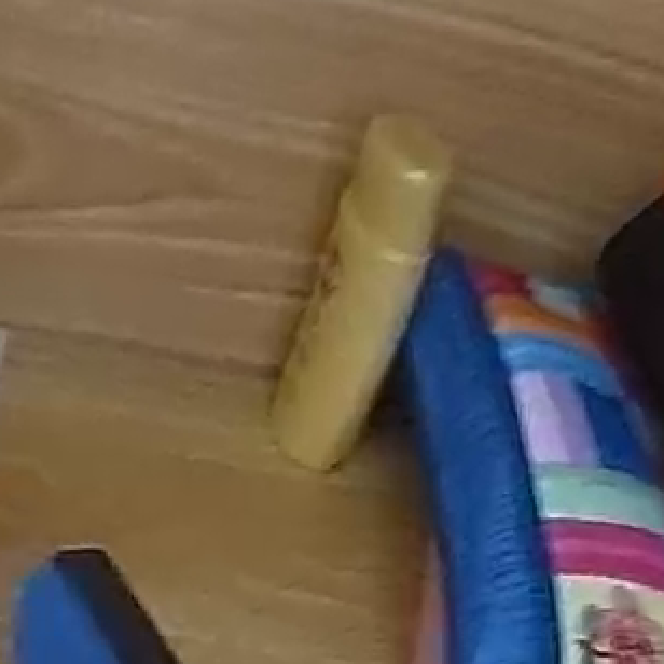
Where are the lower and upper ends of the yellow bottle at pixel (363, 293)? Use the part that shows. (306, 466) and (412, 118)
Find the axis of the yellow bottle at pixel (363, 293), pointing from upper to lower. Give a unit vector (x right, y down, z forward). [-0.27, 0.84, 0.47]
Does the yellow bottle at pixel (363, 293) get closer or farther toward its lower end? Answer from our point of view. Farther.
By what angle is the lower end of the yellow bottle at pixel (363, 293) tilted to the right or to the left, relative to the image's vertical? 17° to the left.
